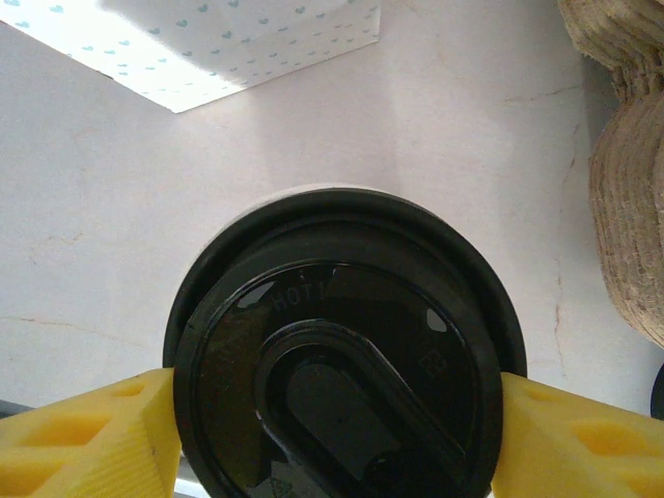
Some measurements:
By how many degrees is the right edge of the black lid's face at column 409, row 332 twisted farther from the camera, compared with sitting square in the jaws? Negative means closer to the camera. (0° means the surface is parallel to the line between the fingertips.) -2
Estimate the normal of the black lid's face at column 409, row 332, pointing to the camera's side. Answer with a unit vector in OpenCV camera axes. (-0.05, 0.00, -1.00)
